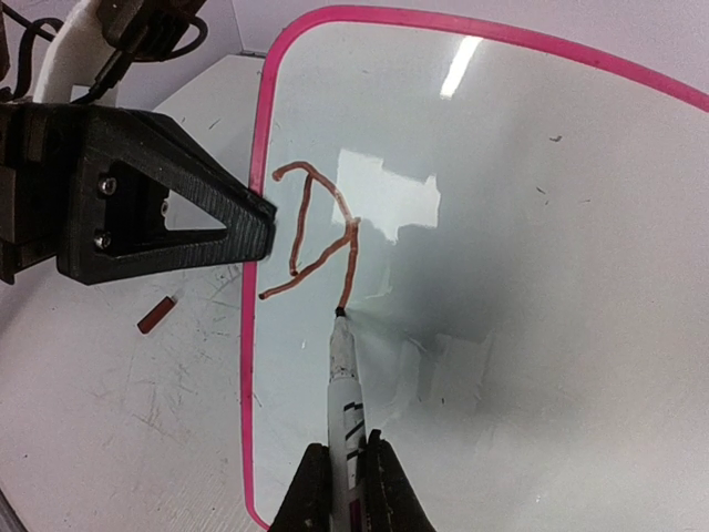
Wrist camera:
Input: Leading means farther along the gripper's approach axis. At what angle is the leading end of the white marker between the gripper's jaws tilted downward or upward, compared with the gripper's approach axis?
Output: 3° upward.
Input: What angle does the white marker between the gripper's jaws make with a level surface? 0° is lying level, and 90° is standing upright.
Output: 28°.
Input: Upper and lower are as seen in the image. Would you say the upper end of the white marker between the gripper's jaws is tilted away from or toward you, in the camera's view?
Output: Away from me.
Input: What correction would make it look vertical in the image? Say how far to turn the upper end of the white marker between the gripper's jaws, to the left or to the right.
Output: Turn it 2° to the right.
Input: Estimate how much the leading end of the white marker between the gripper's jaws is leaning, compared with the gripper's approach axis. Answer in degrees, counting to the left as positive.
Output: 1
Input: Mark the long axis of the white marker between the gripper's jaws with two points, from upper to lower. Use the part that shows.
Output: 342,308 and 348,531
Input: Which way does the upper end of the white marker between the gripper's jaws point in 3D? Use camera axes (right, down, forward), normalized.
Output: [-0.04, -0.48, 0.88]
